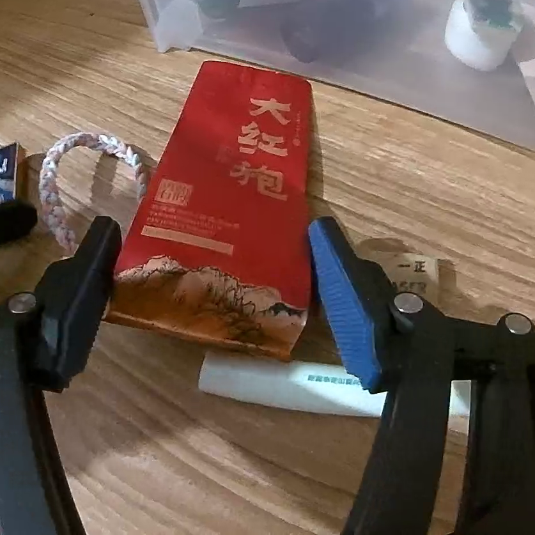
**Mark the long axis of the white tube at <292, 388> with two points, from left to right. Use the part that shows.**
<201, 367> and <385, 400>

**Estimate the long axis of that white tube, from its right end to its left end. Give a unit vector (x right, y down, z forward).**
[-0.98, -0.20, 0.09]

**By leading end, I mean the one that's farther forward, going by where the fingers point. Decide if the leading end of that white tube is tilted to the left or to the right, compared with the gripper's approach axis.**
left

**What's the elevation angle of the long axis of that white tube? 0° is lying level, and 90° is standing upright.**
1°

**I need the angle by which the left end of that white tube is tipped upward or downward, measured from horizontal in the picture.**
10° up

